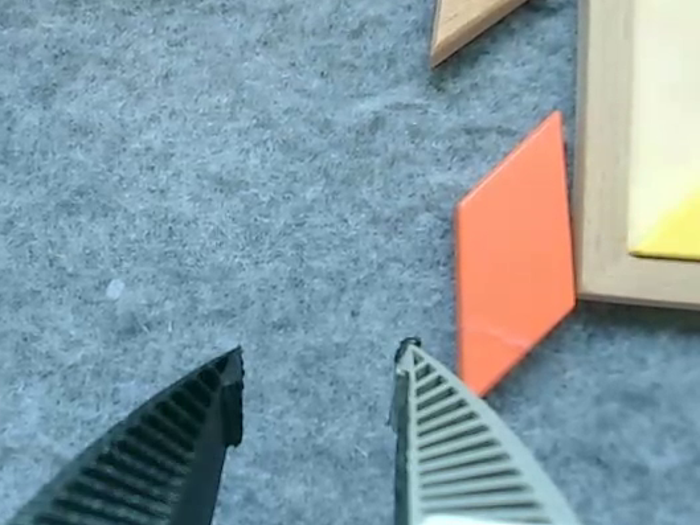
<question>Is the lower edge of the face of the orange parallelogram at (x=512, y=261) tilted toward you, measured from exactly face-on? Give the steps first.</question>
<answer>Normal (right, down, forward): [-0.07, -0.24, -0.97]
Result: Yes.</answer>
